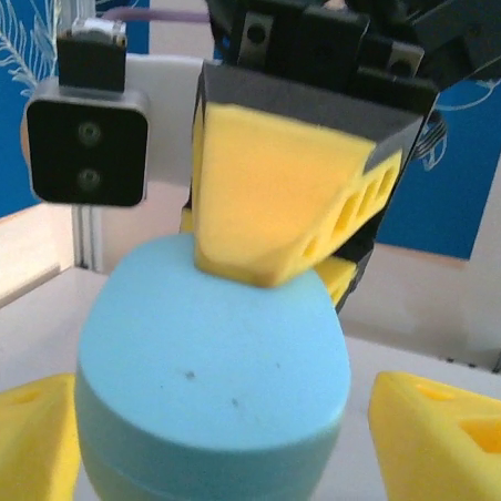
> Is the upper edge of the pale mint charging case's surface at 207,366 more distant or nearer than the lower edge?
more distant
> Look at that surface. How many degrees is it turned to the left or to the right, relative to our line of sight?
8 degrees to the right
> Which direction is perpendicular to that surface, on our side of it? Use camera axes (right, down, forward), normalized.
x=0.16, y=-0.79, z=-0.59
